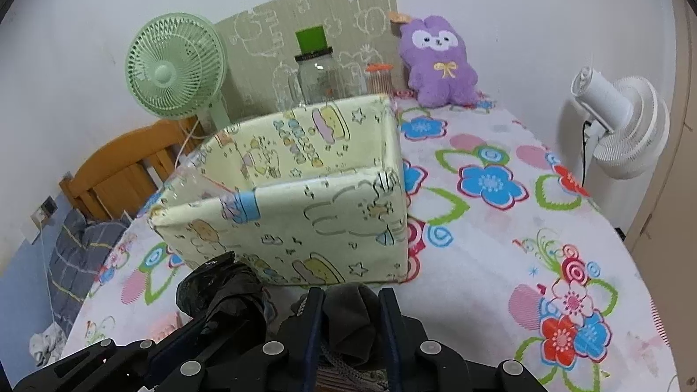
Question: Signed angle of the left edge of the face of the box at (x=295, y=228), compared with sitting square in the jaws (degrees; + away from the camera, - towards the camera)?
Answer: 3

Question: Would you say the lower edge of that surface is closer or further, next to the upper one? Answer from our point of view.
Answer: Further

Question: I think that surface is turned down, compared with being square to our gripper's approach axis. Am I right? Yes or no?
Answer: Yes

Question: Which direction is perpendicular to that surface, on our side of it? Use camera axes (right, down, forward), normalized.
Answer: x=-0.06, y=0.62, z=-0.78

